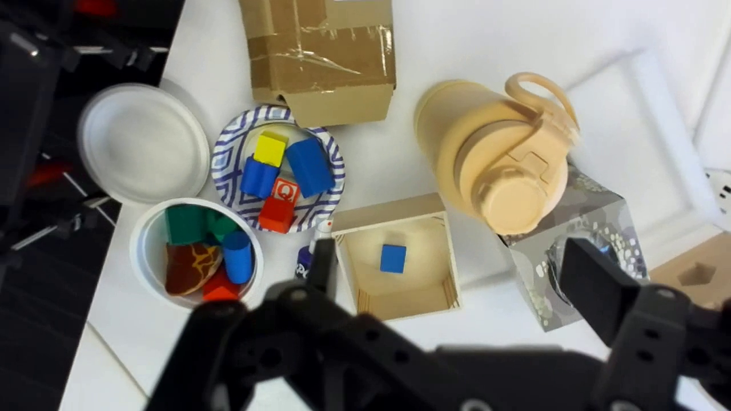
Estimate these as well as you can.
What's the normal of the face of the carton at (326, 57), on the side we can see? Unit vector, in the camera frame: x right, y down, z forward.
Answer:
[0.11, 0.33, -0.94]
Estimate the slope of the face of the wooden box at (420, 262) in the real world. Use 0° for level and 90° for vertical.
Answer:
3°
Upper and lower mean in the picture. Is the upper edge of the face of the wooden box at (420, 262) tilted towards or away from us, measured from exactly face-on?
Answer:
towards
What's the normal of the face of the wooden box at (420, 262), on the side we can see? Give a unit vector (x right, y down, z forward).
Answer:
[-0.05, 0.32, -0.94]
